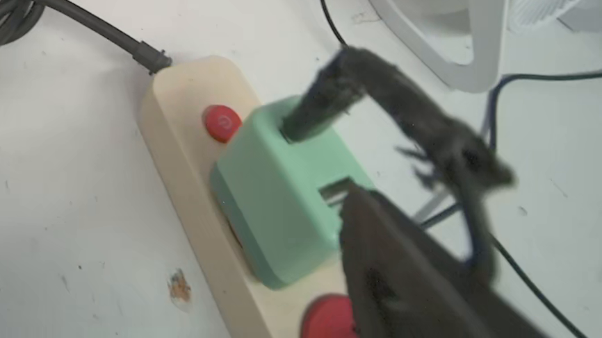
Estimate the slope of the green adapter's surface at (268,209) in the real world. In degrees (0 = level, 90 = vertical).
88 deg

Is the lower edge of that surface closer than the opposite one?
no

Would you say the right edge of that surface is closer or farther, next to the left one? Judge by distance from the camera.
closer

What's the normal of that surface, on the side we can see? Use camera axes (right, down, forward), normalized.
[-0.72, 0.31, -0.62]

